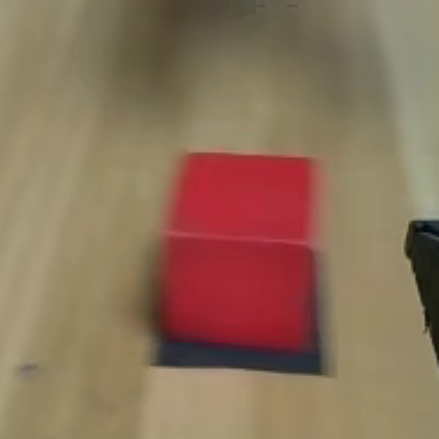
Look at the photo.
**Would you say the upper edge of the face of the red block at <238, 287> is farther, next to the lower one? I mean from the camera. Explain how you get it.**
Normal (right, down, forward): [-0.11, 0.58, -0.81]
Result: no

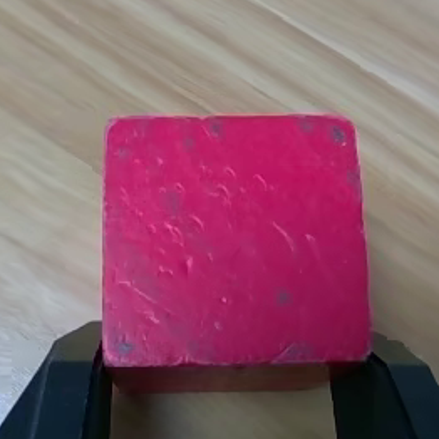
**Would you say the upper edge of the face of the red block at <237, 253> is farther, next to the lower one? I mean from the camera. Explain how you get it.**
Normal (right, down, forward): [0.09, -0.36, -0.93]
Result: yes

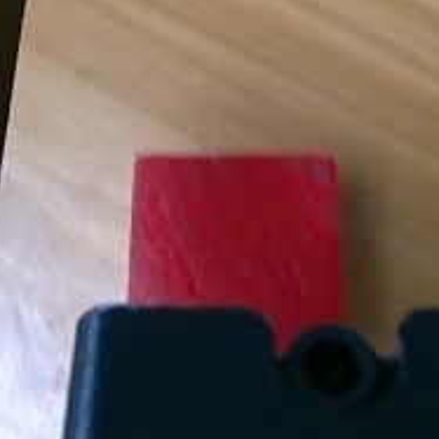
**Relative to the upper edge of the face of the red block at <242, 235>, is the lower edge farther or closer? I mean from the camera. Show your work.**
Normal (right, down, forward): [-0.08, -0.16, -0.98]
Result: closer

